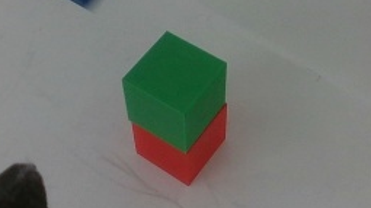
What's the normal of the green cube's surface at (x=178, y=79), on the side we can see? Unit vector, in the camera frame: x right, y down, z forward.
[-0.02, -0.50, -0.87]
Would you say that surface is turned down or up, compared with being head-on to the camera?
up
